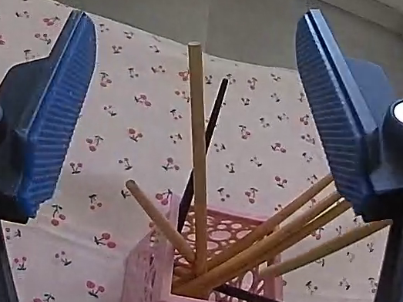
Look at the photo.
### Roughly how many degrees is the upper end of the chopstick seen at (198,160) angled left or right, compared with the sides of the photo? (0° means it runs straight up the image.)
2° left.

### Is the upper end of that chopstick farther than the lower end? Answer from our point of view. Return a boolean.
False

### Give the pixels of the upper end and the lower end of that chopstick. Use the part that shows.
(195,43) and (202,275)

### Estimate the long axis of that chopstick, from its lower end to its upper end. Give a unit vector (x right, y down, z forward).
x=-0.02, y=-0.88, z=-0.47

